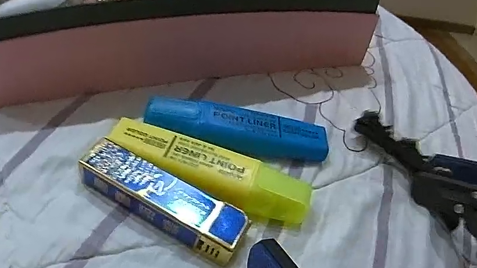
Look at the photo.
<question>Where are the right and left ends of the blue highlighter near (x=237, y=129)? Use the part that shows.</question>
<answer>(x=328, y=150) and (x=145, y=109)</answer>
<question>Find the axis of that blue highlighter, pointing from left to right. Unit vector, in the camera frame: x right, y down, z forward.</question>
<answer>x=0.97, y=0.21, z=0.15</answer>
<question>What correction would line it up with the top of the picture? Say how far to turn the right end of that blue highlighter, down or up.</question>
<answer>Turn it 13° up</answer>
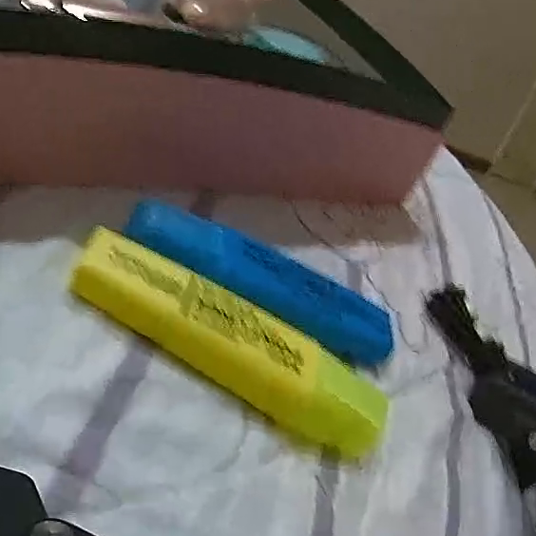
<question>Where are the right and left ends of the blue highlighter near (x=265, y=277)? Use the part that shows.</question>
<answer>(x=392, y=354) and (x=132, y=207)</answer>
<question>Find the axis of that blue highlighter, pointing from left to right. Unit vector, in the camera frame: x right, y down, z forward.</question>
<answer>x=0.83, y=0.42, z=0.37</answer>
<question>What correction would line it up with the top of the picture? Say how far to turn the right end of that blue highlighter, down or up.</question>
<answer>Turn it 29° up</answer>
